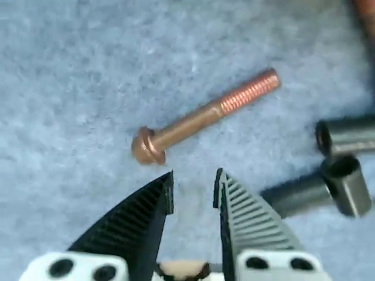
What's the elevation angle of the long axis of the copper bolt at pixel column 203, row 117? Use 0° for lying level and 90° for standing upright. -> 3 deg.
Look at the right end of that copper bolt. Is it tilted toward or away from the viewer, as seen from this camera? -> Toward.
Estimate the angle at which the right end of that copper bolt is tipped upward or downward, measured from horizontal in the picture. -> Up by 30 deg.
